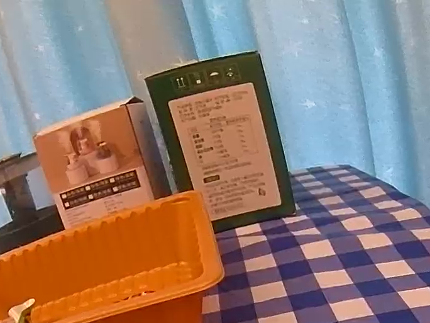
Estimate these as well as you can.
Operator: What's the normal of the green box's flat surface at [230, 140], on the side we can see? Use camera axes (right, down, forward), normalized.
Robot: (0.09, 0.12, -0.99)
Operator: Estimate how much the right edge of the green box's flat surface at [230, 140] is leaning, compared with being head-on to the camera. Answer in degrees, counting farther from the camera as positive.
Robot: 7
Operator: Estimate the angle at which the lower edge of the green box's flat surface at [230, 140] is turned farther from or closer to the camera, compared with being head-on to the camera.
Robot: 4° farther.
